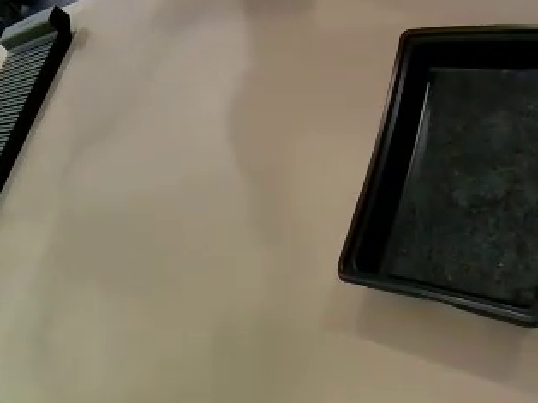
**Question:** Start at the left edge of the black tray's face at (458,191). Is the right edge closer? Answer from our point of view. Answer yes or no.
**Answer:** yes

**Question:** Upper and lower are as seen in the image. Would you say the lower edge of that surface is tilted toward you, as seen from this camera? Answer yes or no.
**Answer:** yes

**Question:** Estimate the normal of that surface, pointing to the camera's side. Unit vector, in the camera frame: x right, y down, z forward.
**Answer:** [-0.58, -0.47, -0.66]

